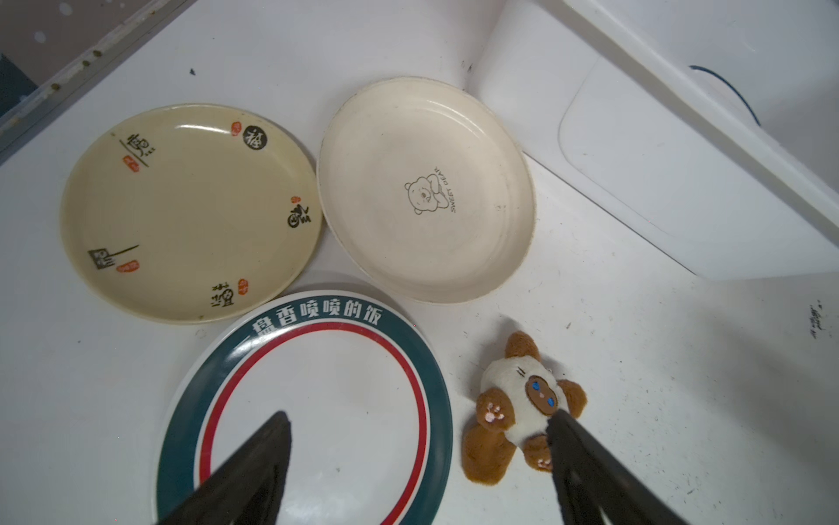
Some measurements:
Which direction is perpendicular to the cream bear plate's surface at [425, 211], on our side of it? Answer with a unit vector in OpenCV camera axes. (0.31, -0.22, -0.92)
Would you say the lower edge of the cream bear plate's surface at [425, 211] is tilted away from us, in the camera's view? no
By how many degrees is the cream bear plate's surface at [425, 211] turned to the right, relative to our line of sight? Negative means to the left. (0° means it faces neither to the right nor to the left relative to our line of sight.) 21
